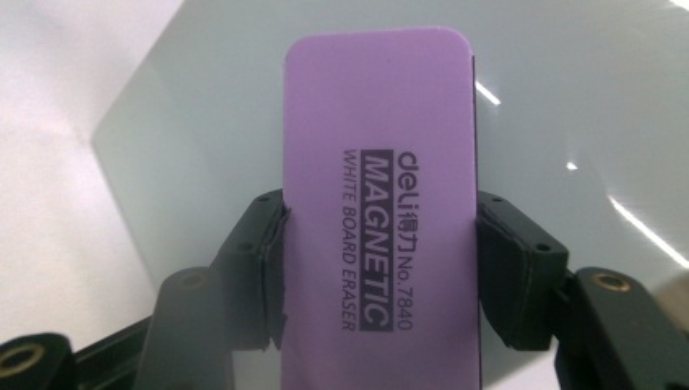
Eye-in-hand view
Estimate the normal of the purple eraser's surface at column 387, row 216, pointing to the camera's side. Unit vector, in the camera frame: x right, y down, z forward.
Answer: [-0.14, -0.04, -0.99]
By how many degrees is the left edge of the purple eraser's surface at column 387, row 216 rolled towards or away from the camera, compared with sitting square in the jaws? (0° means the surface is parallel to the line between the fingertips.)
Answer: away by 8 degrees
